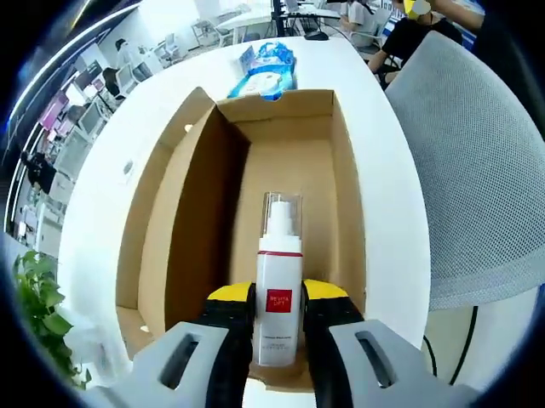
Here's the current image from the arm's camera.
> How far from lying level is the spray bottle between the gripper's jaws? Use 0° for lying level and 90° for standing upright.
2°
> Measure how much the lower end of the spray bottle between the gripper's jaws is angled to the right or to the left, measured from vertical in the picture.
to the left by 3°
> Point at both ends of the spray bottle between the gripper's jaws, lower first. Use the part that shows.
(273, 366) and (284, 193)
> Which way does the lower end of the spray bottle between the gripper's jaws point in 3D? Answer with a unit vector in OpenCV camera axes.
x=-0.07, y=0.91, z=-0.41
